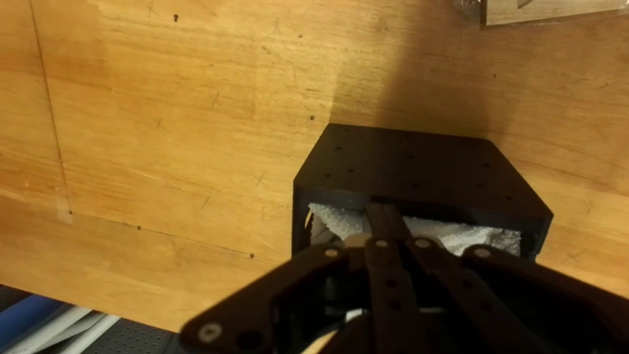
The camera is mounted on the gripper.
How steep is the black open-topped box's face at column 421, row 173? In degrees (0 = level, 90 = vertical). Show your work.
Normal (right, down, forward): [0.05, -0.91, -0.41]
Up: [-0.19, 0.38, -0.90]
Result: 89°
